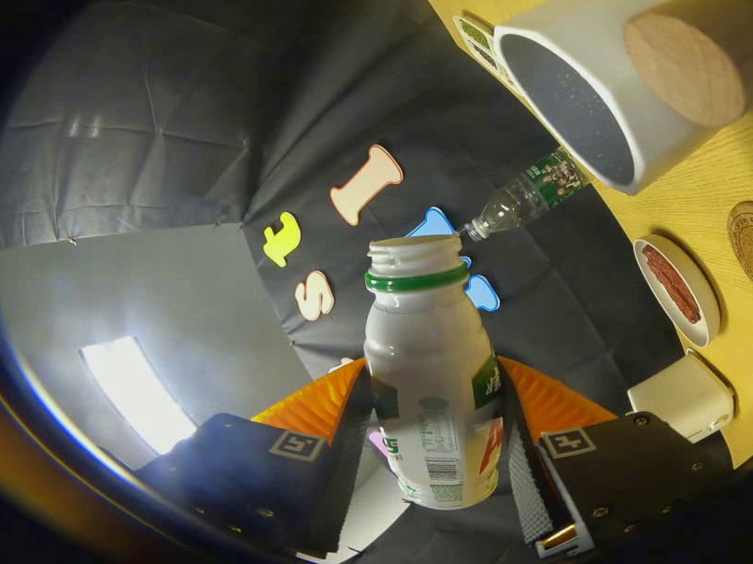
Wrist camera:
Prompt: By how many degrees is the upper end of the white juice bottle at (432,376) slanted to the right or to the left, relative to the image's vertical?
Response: Left by 13 deg

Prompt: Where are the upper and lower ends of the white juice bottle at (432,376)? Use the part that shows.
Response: (403,237) and (466,507)

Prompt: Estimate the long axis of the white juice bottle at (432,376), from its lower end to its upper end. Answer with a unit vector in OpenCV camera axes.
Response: (-0.16, -0.99, -0.05)

